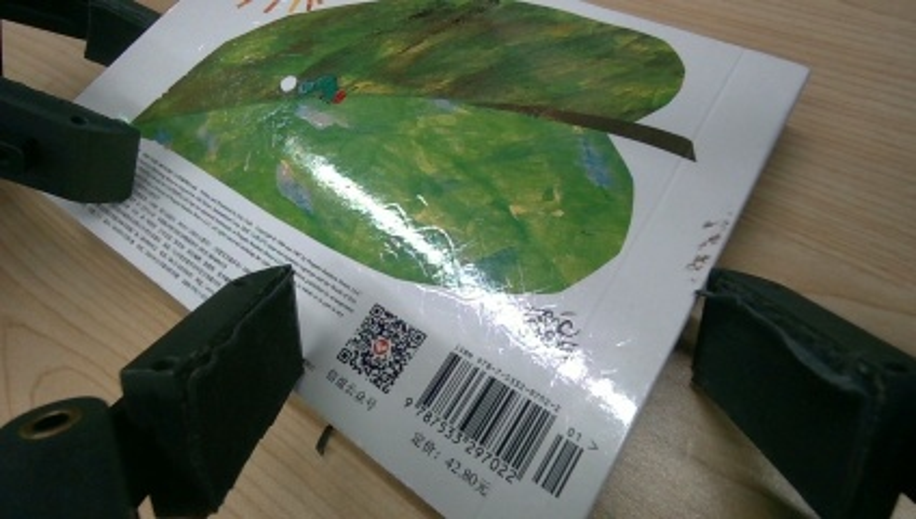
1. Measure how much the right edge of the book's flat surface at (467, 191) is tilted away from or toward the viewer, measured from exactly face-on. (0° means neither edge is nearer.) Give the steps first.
Normal (right, down, forward): [-0.16, -0.41, -0.90]
Result: 10 degrees toward
